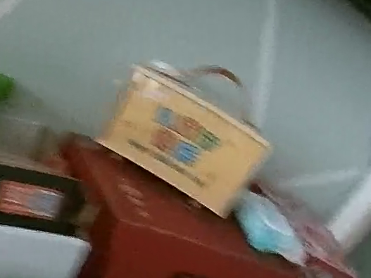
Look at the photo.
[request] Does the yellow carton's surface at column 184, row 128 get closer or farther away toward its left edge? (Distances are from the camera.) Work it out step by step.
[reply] Normal (right, down, forward): [-0.17, 0.13, -0.98]
Result: Farther away
